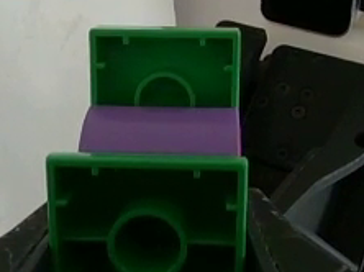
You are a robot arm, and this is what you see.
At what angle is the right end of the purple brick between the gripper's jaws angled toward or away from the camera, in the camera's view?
Away from the camera by 1°.
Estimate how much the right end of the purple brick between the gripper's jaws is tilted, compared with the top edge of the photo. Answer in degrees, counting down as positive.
1
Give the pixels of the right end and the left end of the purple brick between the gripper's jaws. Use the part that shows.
column 240, row 132 and column 79, row 130
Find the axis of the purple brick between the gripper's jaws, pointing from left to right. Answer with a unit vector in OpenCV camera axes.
x=1.00, y=0.01, z=0.05
